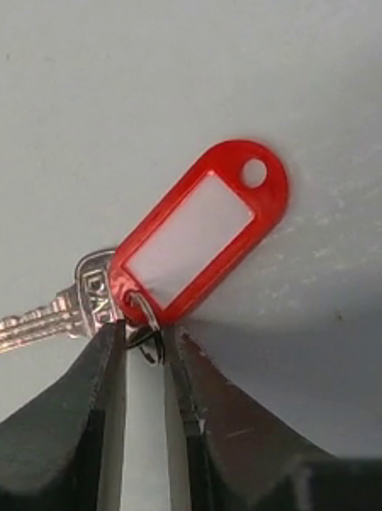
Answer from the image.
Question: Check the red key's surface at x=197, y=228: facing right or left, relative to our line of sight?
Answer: left

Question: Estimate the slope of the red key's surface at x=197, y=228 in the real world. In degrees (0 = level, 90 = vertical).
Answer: 1 degree

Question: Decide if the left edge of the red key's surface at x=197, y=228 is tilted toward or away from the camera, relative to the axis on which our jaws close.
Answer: away

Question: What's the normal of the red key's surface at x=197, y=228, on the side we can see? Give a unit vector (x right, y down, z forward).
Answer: [-0.38, 0.02, -0.92]

